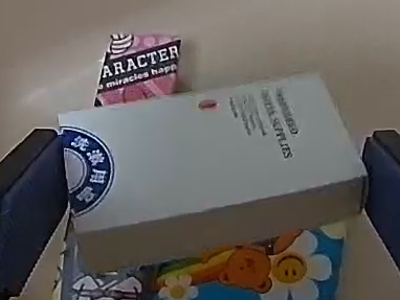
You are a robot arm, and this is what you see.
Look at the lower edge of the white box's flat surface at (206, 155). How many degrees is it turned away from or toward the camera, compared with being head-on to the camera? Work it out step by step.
Normal (right, down, forward): x=-0.05, y=-0.57, z=-0.82
Result: Toward by 35°
